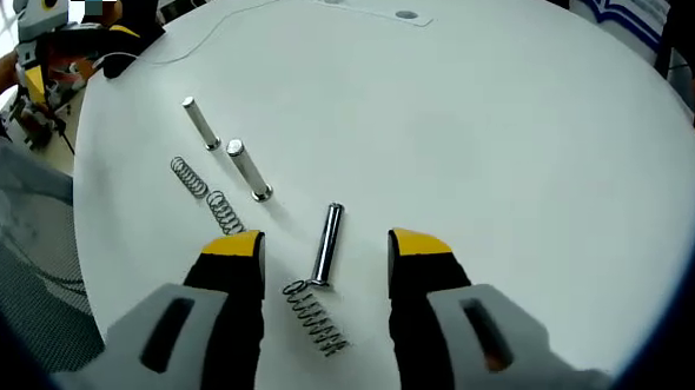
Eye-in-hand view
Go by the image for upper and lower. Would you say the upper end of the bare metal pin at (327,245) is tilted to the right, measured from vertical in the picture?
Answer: yes
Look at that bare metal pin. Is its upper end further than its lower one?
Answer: yes
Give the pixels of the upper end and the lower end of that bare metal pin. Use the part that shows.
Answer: (336,203) and (317,287)
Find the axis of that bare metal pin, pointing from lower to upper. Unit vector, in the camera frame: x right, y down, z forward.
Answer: [0.16, -0.87, 0.47]
